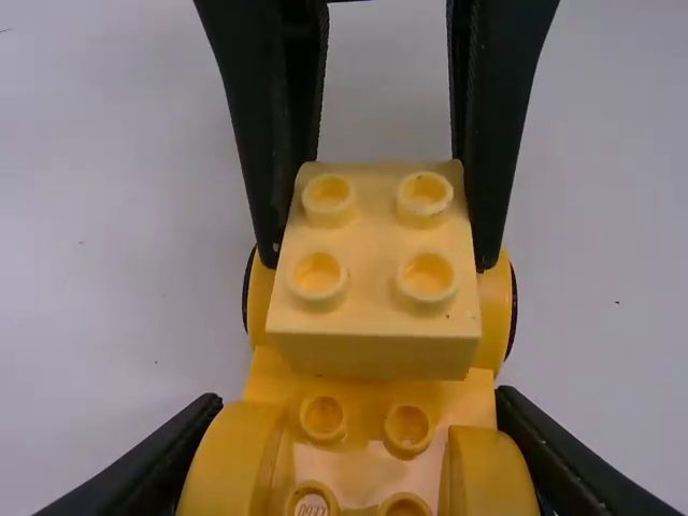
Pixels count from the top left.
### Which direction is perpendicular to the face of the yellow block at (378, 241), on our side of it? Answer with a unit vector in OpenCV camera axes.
x=-0.08, y=-0.46, z=-0.88

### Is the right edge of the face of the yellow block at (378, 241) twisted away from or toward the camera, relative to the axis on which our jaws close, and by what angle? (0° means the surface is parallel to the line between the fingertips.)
3 deg toward

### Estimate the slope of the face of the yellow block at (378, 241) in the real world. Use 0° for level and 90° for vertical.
8 deg

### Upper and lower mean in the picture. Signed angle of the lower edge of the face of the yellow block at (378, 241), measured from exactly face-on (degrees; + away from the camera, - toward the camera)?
-30

